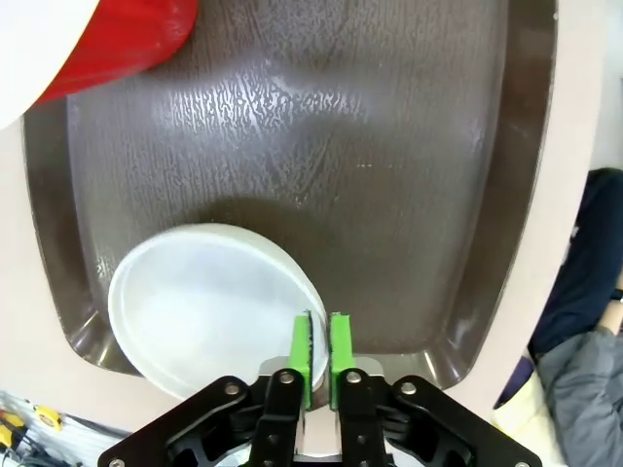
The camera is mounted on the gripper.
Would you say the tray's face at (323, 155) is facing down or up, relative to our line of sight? Down.
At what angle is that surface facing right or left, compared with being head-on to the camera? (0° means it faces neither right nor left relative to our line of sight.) 3 degrees right.
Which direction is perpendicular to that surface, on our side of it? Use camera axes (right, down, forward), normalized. [0.01, 0.40, -0.92]
